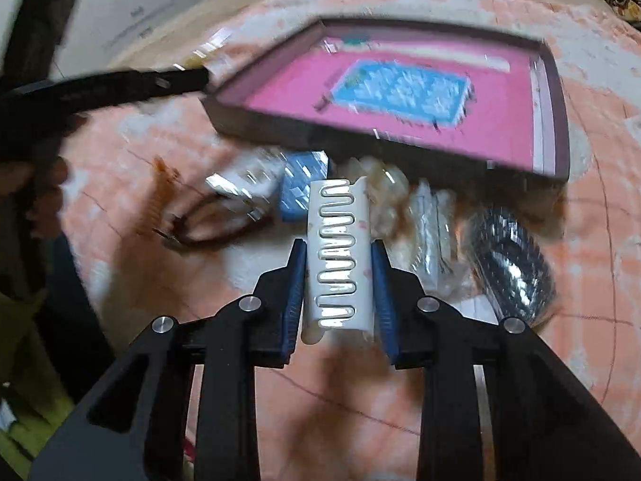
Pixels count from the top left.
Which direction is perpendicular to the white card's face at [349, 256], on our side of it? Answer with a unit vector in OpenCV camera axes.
(-0.13, -0.36, -0.92)

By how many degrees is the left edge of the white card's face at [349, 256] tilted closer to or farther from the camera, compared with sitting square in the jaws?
farther by 5 degrees

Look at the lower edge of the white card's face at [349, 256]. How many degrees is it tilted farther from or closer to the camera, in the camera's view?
closer by 18 degrees

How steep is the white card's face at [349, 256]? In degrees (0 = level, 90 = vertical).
10 degrees

